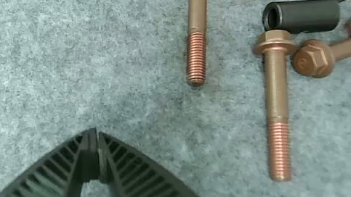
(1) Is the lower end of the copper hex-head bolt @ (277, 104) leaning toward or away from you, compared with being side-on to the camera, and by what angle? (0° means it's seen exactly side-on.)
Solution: 14 degrees toward.
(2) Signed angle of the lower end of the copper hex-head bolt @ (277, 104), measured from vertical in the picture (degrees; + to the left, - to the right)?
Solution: -2
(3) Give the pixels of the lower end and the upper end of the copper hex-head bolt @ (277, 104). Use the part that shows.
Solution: (280, 181) and (274, 30)
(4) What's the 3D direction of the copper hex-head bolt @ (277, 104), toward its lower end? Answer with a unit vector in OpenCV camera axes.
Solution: [-0.05, 0.97, -0.24]
